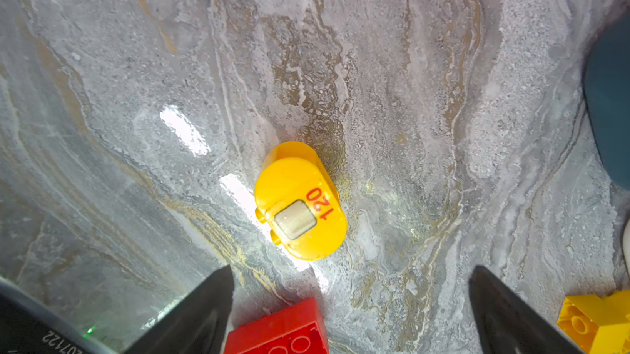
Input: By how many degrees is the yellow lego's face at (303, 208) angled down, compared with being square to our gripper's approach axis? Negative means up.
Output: -13
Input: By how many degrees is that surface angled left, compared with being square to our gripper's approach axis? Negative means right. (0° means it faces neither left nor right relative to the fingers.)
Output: -11
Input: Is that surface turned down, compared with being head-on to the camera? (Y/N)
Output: Y
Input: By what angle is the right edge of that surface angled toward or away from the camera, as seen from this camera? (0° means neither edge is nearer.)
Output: away from the camera by 2°
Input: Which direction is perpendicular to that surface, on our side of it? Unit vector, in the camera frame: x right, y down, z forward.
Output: x=0.07, y=0.38, z=-0.92
